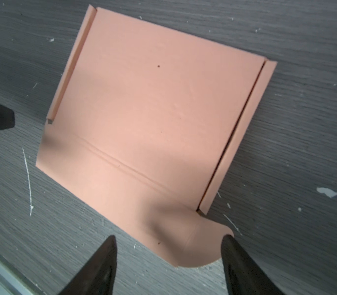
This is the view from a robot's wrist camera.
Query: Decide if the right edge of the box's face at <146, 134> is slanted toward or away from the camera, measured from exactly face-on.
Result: Toward
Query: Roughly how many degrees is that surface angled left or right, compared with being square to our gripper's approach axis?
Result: 18 deg left
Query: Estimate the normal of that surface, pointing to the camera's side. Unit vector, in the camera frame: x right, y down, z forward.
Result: x=-0.28, y=-0.06, z=-0.96
